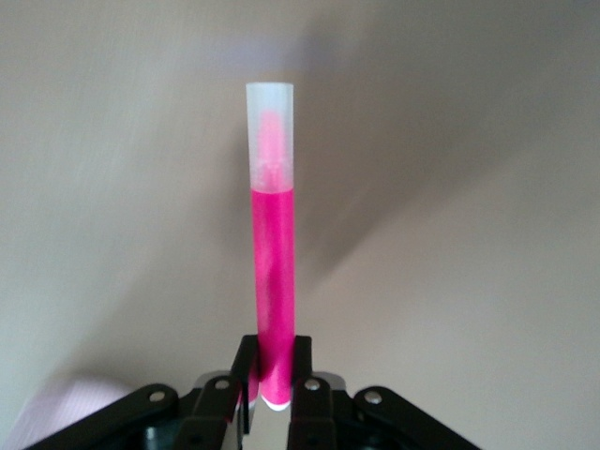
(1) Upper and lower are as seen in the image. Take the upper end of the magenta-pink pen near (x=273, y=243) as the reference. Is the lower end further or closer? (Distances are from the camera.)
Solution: further
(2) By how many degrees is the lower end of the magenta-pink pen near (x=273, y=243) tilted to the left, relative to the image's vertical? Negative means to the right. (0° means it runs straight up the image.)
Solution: -1
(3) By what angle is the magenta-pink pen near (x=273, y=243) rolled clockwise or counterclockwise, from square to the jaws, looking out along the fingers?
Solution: 0 deg
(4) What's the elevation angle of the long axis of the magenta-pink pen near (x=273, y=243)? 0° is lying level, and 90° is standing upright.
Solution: 16 deg
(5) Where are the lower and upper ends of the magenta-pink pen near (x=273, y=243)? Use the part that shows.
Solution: (x=278, y=410) and (x=270, y=83)
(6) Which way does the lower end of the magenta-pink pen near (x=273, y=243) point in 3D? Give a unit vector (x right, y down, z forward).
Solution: x=0.01, y=0.97, z=0.23
